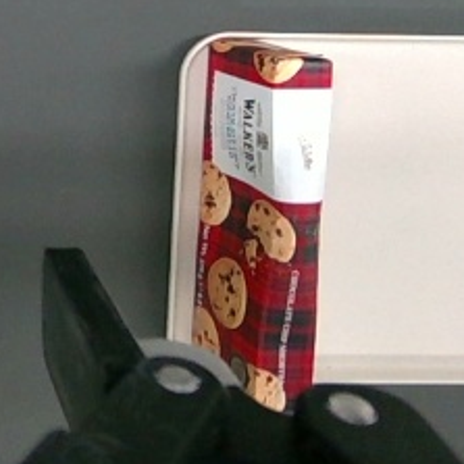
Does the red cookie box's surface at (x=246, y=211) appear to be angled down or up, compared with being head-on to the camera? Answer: Down.
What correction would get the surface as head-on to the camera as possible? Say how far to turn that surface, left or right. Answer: Turn it 58 deg right.
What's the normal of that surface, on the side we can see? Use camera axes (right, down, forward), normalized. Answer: (-0.85, 0.10, -0.52)
